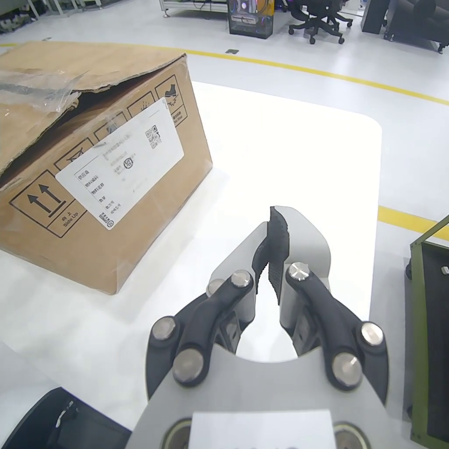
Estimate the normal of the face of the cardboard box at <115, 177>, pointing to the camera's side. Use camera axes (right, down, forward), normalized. x=0.86, y=0.34, z=-0.38
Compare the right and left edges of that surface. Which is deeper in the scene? Right.
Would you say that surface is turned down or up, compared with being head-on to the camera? Down.
